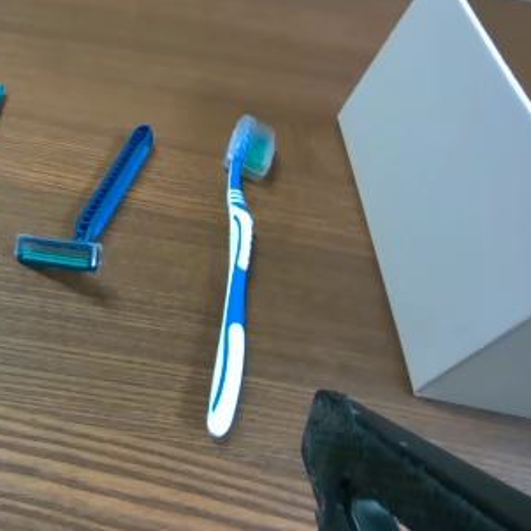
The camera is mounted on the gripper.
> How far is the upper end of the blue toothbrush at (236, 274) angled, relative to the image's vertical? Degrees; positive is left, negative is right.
-4
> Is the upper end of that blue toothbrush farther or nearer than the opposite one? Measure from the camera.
Farther.
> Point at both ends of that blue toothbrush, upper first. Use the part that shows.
(247, 116) and (224, 438)
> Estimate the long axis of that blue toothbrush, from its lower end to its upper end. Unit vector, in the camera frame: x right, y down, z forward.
[0.03, -0.77, 0.64]
